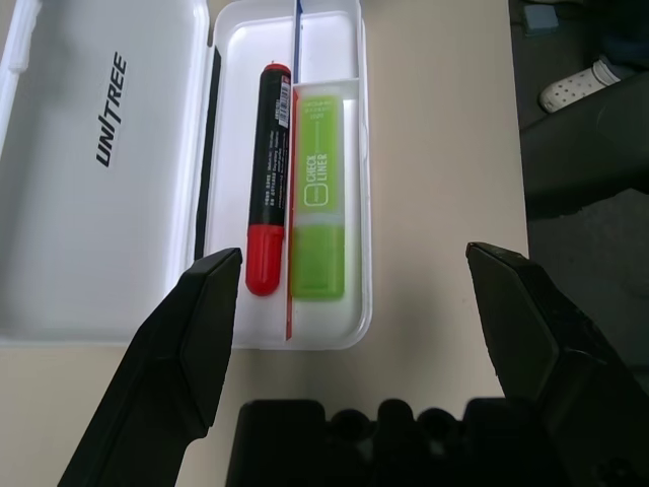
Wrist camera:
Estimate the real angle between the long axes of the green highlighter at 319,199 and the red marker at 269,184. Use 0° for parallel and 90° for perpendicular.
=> 1 deg
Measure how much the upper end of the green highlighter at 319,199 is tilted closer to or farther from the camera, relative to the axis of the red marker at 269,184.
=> 0 deg
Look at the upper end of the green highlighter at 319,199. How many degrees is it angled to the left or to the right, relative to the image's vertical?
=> right by 1 deg
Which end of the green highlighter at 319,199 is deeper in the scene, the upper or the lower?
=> upper
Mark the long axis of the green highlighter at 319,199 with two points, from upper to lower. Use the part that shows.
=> 320,94 and 318,299
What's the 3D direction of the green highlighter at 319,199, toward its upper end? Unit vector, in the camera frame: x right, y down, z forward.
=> [0.01, -0.97, 0.25]
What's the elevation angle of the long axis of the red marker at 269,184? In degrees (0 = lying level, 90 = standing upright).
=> 1 deg
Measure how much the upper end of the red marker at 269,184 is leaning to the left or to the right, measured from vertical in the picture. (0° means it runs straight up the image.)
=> right by 4 deg
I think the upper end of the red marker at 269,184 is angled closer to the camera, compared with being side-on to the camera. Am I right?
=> no
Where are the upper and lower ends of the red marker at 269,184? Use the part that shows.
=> 277,64 and 262,295
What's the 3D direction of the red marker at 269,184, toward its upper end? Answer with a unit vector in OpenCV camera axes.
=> [0.03, -0.97, 0.24]
